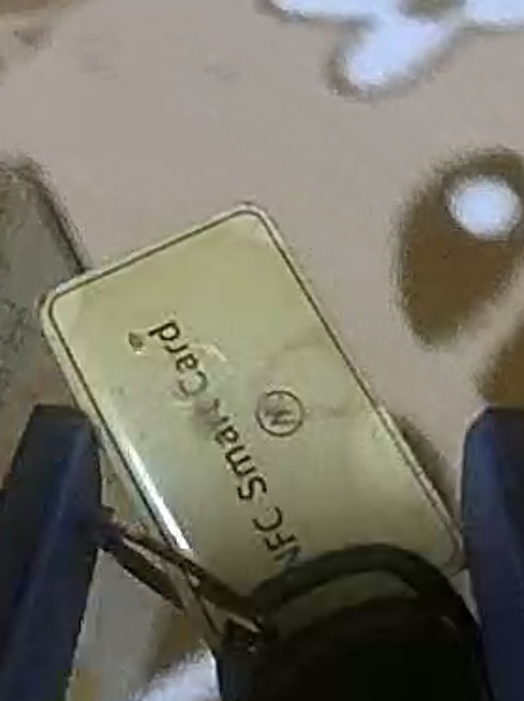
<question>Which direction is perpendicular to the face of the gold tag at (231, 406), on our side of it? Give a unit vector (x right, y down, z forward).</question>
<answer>[-0.04, -0.45, -0.89]</answer>
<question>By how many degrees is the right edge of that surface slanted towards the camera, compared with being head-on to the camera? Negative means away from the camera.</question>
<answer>4</answer>
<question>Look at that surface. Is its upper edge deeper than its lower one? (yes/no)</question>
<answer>Yes.</answer>
